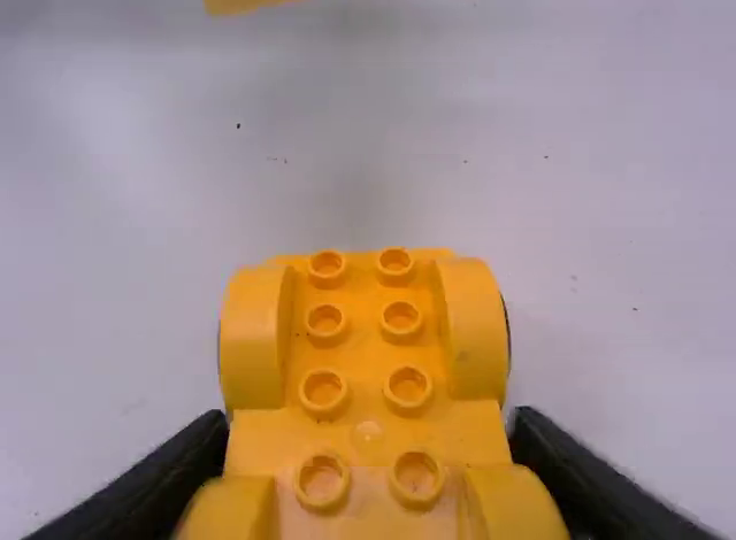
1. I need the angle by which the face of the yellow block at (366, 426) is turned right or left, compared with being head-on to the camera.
Left by 3 degrees.
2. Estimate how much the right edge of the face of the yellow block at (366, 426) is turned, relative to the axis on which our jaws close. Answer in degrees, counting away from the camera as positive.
-2
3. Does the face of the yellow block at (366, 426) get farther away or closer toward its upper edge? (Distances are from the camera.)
Farther away.
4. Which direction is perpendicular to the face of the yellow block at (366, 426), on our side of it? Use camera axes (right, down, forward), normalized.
x=-0.05, y=-0.64, z=-0.76
